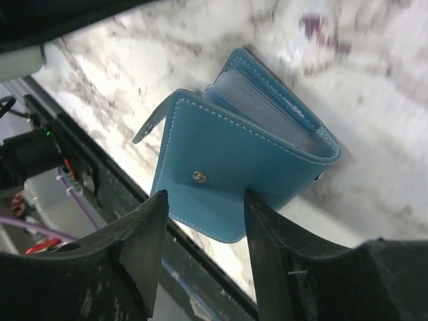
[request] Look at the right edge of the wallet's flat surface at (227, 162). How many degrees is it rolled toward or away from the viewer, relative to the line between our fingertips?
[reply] toward the viewer by 16°
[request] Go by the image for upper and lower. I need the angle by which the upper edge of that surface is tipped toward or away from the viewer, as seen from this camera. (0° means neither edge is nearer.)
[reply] toward the viewer by 44°
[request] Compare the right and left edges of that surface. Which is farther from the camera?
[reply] the left edge
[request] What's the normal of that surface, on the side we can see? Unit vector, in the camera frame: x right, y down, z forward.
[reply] (-0.27, 0.67, -0.69)
